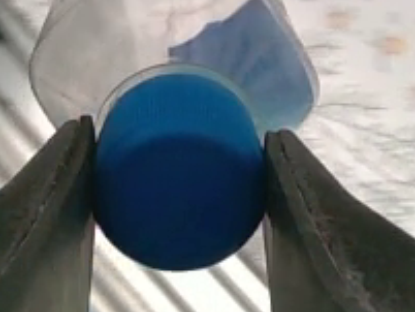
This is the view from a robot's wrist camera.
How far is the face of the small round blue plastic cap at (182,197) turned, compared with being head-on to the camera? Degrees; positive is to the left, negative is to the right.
-6
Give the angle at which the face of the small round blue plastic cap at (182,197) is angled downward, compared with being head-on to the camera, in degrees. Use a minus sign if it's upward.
20
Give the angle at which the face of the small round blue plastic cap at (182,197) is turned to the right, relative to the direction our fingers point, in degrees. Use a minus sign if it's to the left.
9
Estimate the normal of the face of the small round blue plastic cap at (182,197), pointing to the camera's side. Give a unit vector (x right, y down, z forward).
(0.13, 0.30, -0.95)
